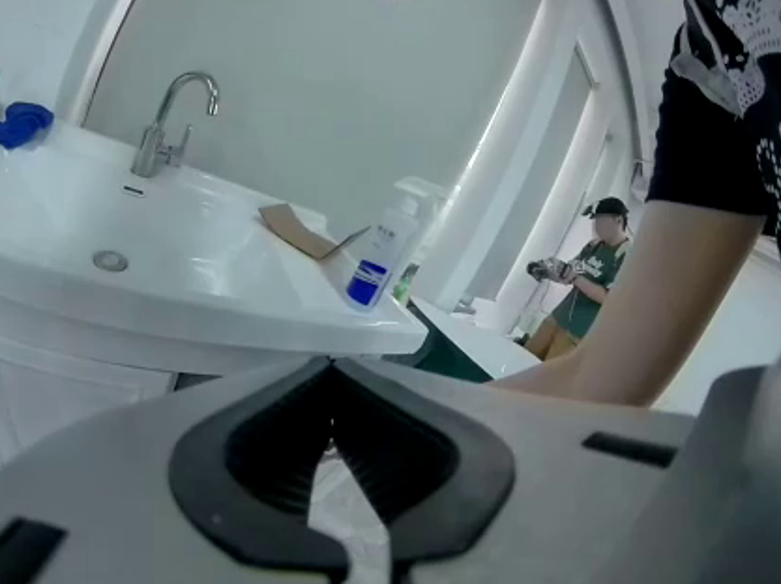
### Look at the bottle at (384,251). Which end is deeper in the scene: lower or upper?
the lower end

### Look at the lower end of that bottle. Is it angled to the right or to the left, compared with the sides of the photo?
to the left

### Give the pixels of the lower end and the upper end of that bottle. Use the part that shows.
(355,304) and (412,197)

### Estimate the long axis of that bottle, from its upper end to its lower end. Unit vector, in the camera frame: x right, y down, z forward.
(-0.48, 0.84, 0.25)

